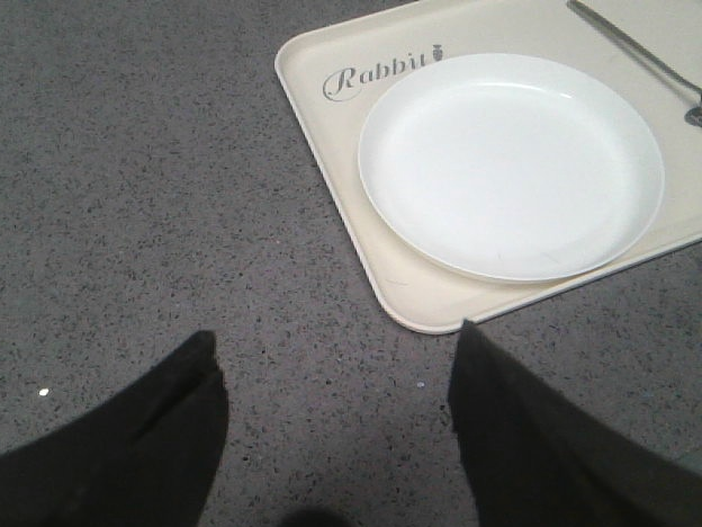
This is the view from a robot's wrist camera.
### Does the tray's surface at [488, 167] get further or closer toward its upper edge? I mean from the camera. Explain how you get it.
Normal (right, down, forward): (-0.05, -0.51, -0.86)
Result: further

